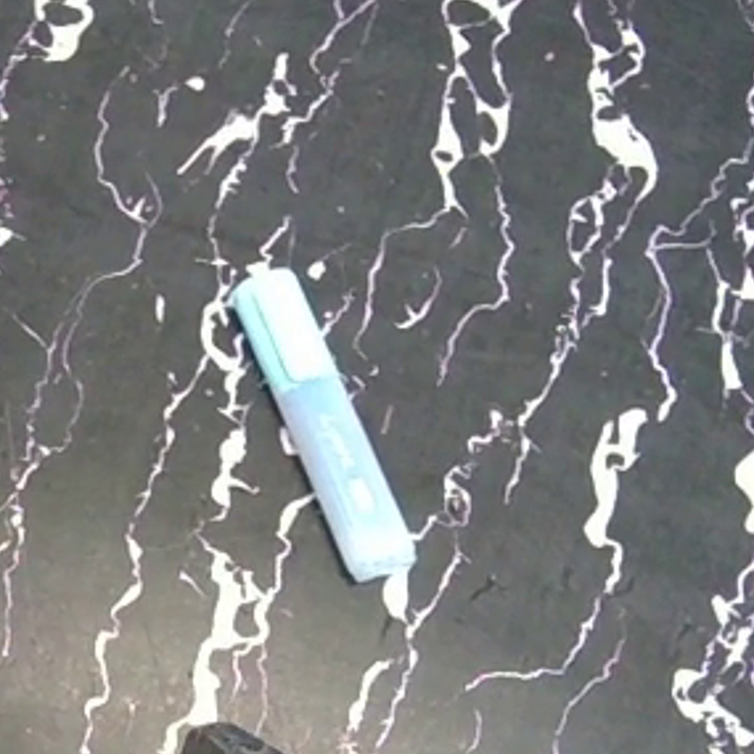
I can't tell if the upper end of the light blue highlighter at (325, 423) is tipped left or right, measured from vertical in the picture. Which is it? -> left
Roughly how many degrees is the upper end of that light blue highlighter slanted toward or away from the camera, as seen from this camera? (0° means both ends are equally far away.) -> away by 11°
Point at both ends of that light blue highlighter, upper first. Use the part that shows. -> (261, 270) and (388, 576)
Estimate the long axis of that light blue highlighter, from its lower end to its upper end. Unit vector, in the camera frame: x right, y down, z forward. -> x=-0.39, y=-0.90, z=0.20
